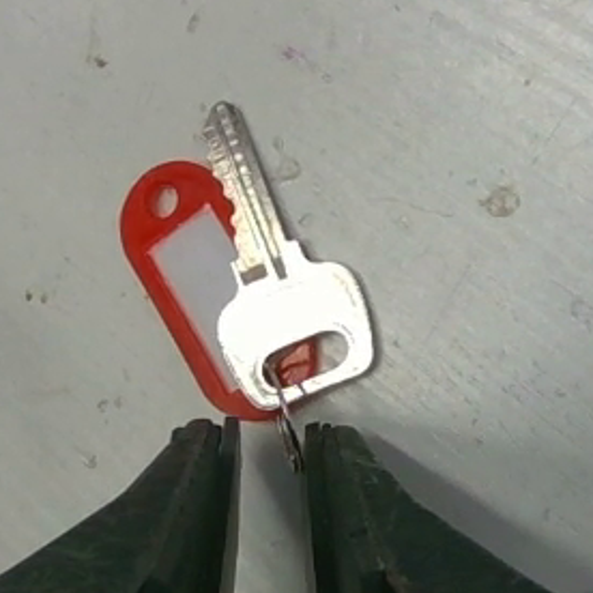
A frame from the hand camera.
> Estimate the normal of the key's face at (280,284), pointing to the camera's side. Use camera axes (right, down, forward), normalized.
x=-0.36, y=-0.08, z=-0.93
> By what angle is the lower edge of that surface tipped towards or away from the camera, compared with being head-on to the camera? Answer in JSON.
{"direction": "towards", "degrees": 6}
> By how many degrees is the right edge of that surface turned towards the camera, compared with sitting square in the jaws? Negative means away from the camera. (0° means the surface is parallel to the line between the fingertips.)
22
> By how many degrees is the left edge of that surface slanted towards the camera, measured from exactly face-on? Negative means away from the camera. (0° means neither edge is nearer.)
-22
